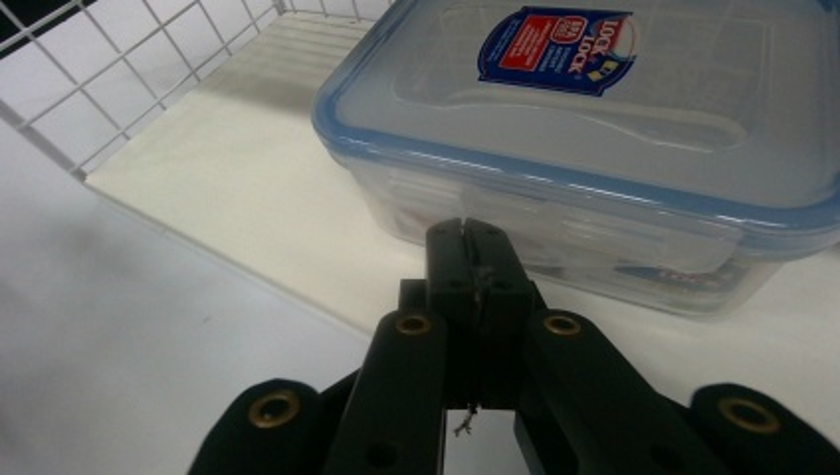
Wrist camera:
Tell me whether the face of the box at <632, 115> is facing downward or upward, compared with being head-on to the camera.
Upward.

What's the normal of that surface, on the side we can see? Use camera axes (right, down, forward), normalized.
x=-0.19, y=-0.52, z=-0.83

